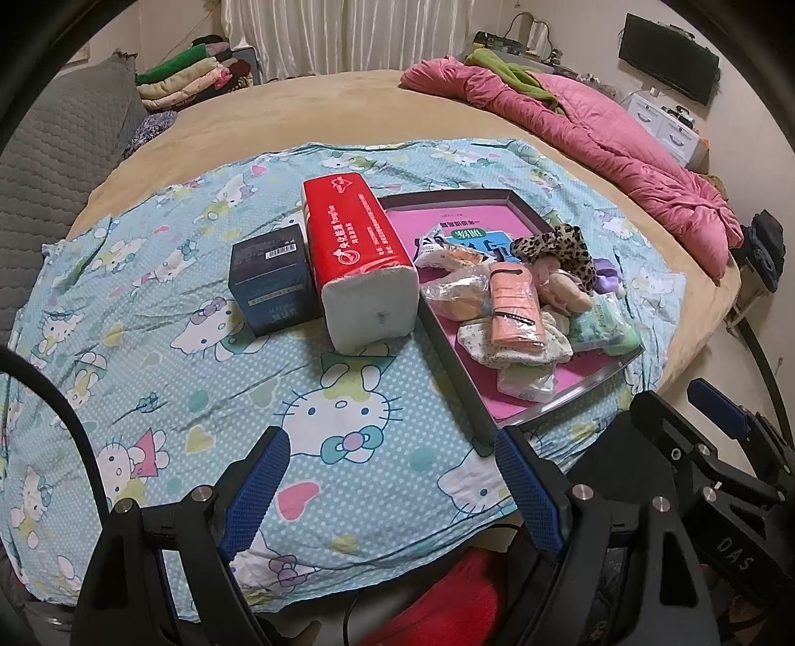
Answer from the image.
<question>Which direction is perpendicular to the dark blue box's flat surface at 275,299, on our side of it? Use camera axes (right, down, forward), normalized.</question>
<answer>[0.34, 0.66, -0.67]</answer>
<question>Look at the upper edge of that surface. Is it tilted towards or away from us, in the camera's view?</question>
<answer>towards</answer>
